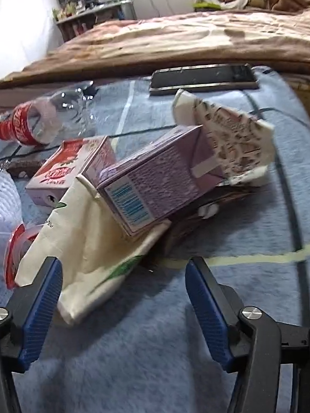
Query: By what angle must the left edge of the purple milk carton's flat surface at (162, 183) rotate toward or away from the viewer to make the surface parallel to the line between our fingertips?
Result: Turn it 2° away from the viewer.
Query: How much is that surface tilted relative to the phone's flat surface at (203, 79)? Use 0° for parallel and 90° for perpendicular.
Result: 57°.
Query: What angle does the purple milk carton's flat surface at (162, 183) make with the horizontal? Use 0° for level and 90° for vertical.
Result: 62°.
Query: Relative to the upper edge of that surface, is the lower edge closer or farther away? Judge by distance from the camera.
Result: Farther away.
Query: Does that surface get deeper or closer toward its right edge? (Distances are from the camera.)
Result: Deeper.
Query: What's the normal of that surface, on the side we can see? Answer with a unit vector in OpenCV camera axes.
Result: (0.16, 0.24, -0.96)
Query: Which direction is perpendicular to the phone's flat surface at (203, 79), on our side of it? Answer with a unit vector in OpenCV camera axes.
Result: (-0.18, -0.63, -0.76)
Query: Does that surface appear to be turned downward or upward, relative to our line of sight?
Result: Up.
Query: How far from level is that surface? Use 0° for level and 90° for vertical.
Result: 5°.
